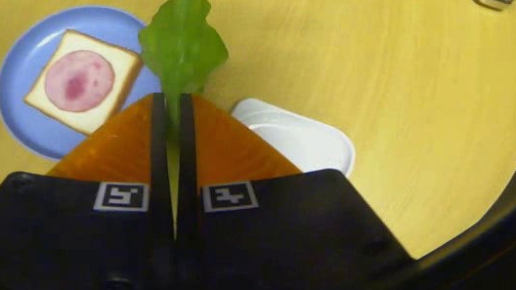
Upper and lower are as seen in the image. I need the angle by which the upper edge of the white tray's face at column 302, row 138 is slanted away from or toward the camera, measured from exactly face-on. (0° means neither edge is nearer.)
away by 4°

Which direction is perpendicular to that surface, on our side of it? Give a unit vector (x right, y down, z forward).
x=-0.04, y=-0.04, z=-1.00

